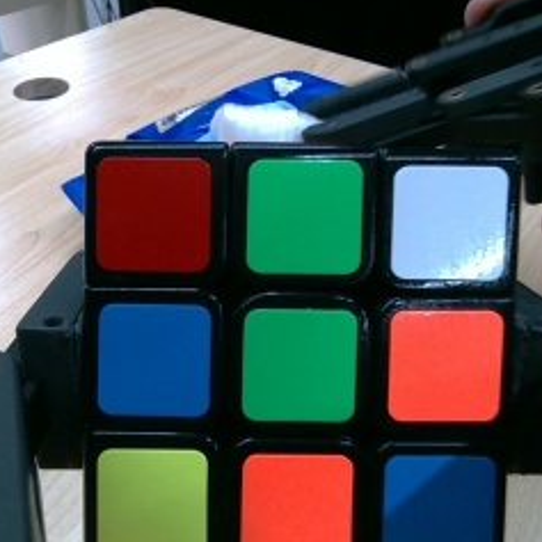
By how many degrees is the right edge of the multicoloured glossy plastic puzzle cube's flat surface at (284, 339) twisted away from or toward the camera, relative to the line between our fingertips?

toward the camera by 2 deg

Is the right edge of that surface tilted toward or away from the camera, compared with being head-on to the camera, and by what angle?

away from the camera by 5 deg

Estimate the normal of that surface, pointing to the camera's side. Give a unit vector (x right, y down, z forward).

(0.06, 0.03, -1.00)

